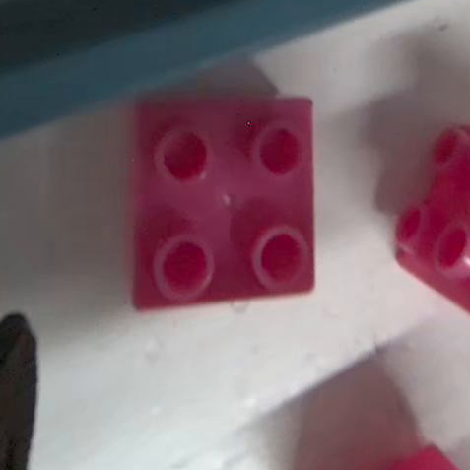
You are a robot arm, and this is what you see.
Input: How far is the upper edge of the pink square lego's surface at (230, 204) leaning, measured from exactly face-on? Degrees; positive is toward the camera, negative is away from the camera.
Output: 13
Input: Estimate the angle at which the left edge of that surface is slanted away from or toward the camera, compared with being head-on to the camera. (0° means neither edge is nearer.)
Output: Toward by 12°.
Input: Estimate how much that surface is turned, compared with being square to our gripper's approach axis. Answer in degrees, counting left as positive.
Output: -15
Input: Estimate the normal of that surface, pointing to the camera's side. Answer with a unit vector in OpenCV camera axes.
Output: (0.21, 0.25, -0.95)
